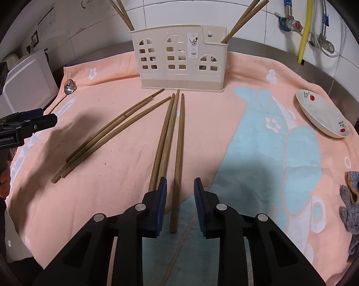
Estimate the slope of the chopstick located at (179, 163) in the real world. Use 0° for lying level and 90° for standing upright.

0 degrees.

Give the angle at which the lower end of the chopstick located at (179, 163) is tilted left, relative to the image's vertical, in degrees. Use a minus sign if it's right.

4

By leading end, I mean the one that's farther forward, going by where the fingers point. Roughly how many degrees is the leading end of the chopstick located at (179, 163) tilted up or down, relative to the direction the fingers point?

36 degrees up.

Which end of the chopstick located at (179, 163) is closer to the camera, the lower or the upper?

Lower.

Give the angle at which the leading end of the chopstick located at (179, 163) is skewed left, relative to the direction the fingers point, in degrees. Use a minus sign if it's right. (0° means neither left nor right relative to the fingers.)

-4

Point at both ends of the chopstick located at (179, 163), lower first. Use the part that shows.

(173, 233) and (184, 93)

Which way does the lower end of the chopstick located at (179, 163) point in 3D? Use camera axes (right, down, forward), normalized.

[-0.06, 0.75, -0.65]

